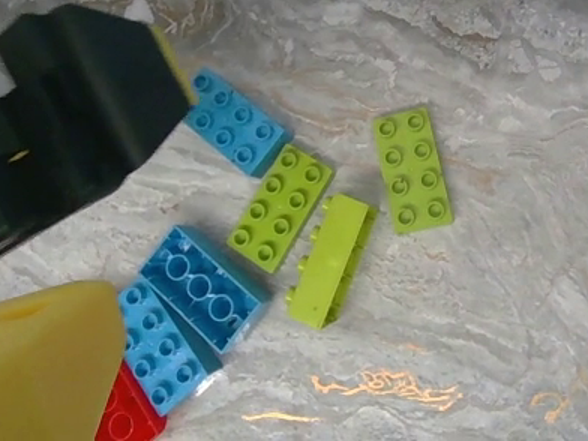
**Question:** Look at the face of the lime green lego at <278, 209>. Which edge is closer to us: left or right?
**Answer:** the right edge

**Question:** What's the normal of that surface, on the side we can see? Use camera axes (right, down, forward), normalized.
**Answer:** x=-0.30, y=-0.05, z=-0.95

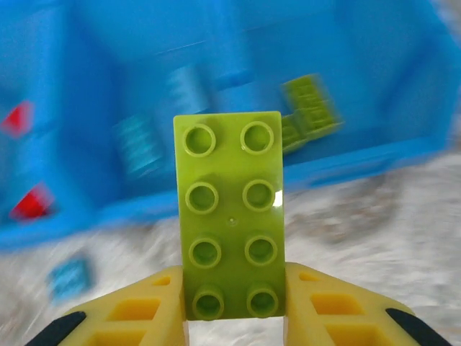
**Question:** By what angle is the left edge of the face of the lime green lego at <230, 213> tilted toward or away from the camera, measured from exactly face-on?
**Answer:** 1 deg toward the camera

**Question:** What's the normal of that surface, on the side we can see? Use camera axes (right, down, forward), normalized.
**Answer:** x=0.02, y=0.05, z=-1.00

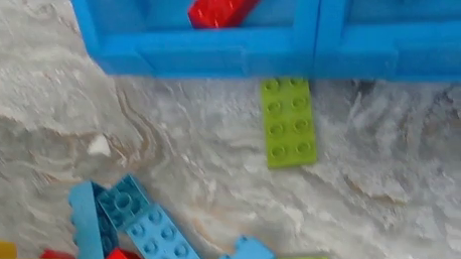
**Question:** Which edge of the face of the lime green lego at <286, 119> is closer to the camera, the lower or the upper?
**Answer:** the lower edge

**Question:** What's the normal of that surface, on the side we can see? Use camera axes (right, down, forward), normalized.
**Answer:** x=-0.21, y=-0.37, z=-0.90

